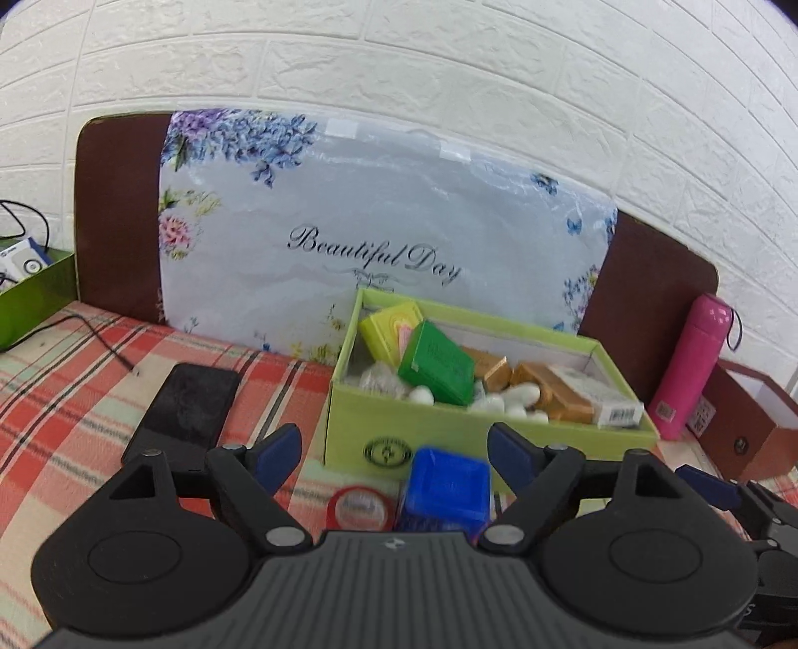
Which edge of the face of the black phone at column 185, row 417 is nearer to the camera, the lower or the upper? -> Lower.
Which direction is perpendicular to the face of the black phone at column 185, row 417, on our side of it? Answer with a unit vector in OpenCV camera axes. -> (0.21, -0.86, -0.46)
